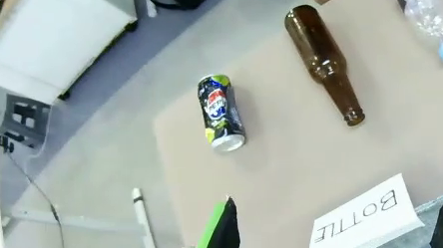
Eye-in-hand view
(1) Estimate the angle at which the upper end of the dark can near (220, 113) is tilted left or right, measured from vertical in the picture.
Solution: 13 deg left
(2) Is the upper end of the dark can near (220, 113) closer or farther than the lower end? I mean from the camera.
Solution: farther
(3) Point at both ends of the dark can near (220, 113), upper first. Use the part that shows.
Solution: (212, 74) and (229, 151)
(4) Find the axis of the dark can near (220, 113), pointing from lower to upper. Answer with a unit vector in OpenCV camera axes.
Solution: [-0.21, -0.89, 0.41]
